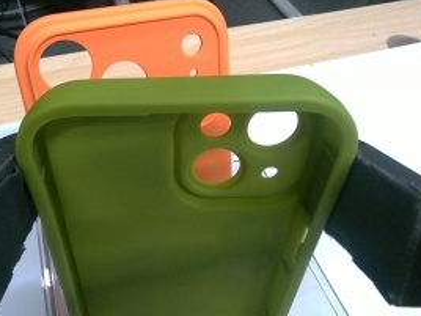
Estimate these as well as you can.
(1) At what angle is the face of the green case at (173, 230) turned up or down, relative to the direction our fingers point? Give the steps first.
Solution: Normal (right, down, forward): x=0.20, y=0.58, z=-0.79
Fingers: x=-0.17, y=-0.38, z=0.91
Result: Down by 13 degrees
